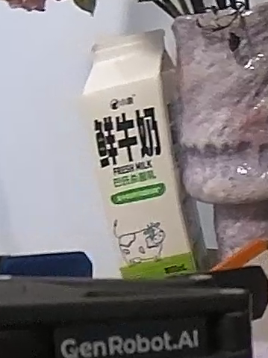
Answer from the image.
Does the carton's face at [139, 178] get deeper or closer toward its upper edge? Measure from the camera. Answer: Closer
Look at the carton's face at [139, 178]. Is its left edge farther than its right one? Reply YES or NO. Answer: YES
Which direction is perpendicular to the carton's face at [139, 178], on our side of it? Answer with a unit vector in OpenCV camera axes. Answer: (-0.26, 0.23, -0.94)
